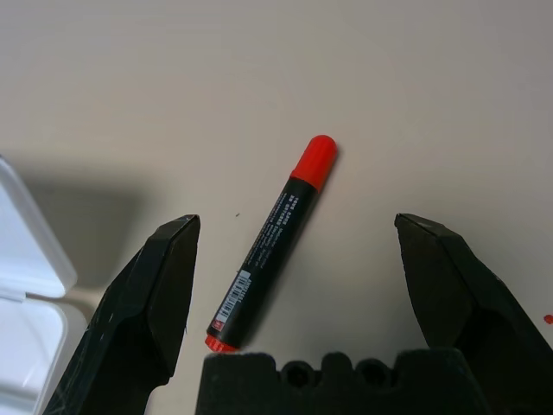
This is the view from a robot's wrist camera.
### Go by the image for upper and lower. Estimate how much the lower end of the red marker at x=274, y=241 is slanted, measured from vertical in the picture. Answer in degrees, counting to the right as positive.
-27

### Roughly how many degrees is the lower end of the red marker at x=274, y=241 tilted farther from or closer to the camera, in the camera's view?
12 degrees closer

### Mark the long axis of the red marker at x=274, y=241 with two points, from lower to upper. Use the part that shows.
x=216, y=352 and x=328, y=137

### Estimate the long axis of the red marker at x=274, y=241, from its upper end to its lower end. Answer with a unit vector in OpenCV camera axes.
x=-0.45, y=0.85, z=-0.27

